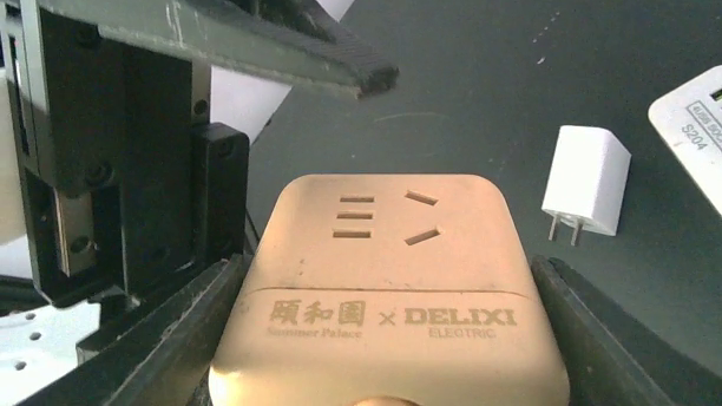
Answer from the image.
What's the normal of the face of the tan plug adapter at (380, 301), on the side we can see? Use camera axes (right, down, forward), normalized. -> [-0.04, -0.78, -0.62]
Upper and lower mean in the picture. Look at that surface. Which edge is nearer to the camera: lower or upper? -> the lower edge
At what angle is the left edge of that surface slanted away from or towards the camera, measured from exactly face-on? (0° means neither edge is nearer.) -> 1 degree away from the camera
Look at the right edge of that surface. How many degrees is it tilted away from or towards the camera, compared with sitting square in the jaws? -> 0 degrees
